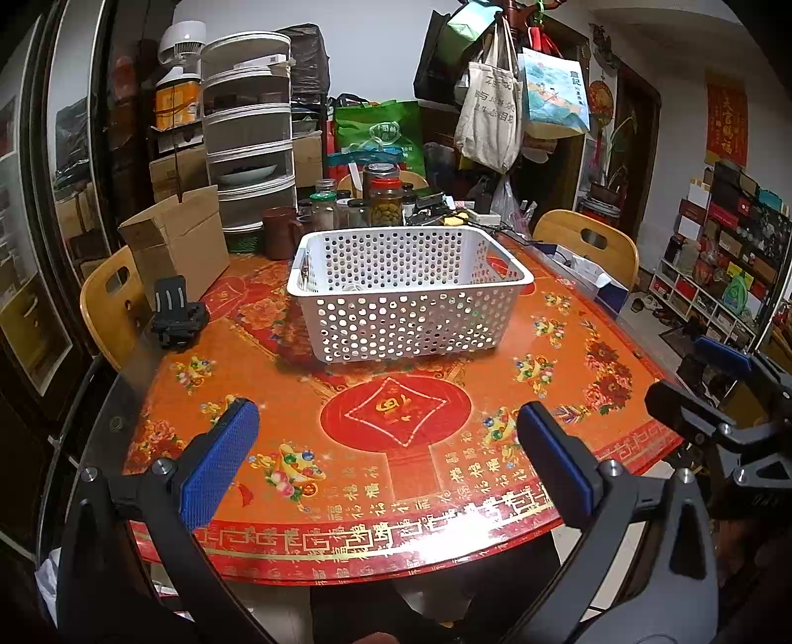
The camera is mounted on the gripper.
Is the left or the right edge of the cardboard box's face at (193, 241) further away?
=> the right edge
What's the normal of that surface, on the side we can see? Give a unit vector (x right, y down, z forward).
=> [1.00, 0.01, 0.04]
